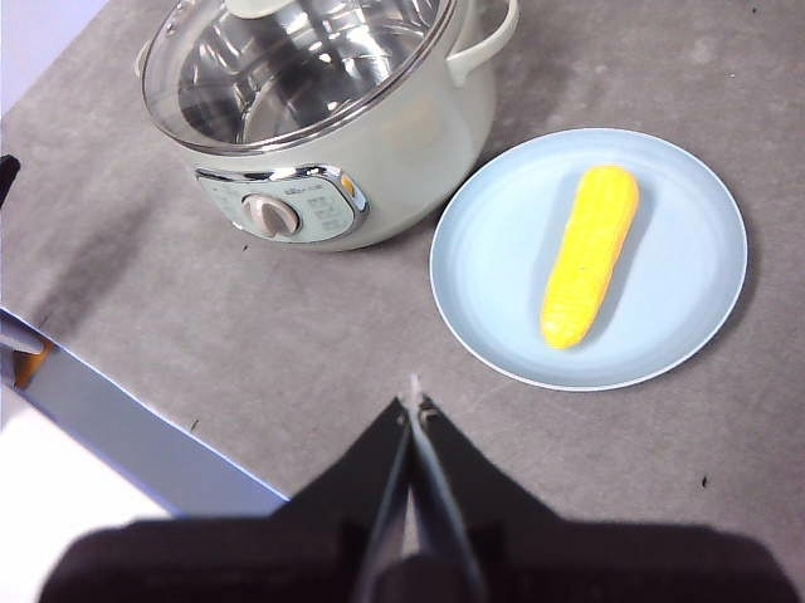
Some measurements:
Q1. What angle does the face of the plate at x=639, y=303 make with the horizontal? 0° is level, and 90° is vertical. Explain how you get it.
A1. Normal (right, down, forward): (-0.30, -0.42, -0.86)
Up: (-0.30, -0.44, -0.84)
Result: 1°

